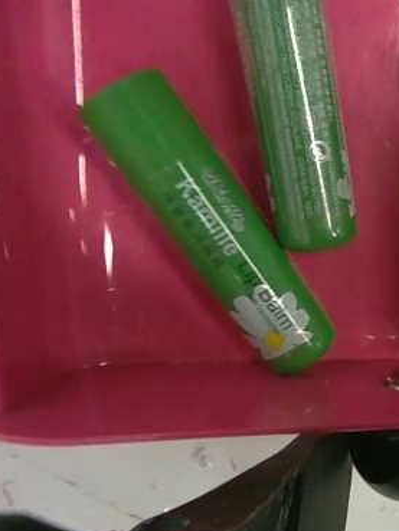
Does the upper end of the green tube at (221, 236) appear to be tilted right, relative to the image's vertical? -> no
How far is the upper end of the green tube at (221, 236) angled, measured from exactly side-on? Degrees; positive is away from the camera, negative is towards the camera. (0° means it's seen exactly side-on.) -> 0
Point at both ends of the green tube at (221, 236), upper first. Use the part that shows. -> (112, 83) and (312, 362)
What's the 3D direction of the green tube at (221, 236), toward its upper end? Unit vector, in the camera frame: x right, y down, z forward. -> x=-0.57, y=-0.82, z=-0.01
